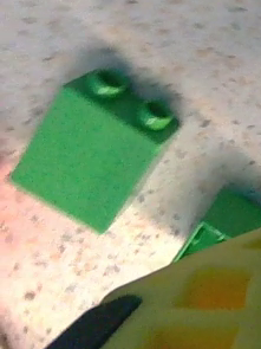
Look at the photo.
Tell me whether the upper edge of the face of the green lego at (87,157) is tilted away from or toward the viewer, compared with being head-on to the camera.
Toward.

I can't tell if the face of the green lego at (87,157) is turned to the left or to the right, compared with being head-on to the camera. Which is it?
Left.

